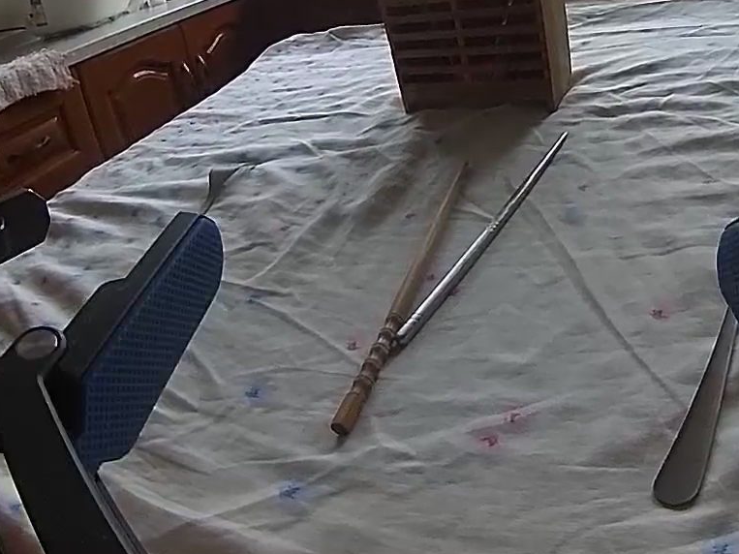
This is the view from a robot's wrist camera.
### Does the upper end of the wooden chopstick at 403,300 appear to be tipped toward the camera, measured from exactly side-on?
no

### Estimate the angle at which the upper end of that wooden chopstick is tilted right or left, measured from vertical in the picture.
25 degrees right

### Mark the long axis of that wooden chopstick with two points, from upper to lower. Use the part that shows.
466,161 and 339,435

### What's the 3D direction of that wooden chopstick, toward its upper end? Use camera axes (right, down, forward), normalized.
[0.34, -0.60, 0.73]

